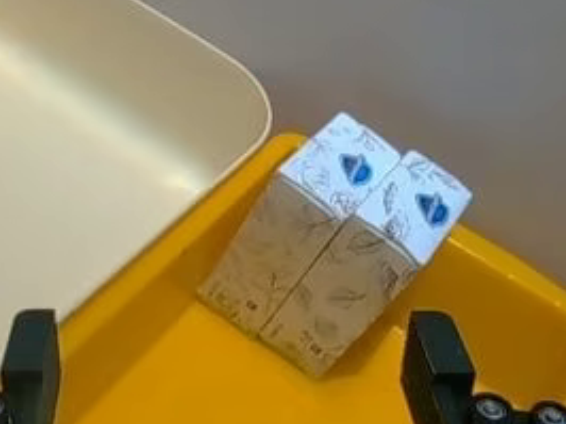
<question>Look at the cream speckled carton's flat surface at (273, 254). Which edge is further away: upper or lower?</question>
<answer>Lower.</answer>
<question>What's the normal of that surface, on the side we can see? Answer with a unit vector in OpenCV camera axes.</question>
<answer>(-0.47, 0.52, -0.71)</answer>
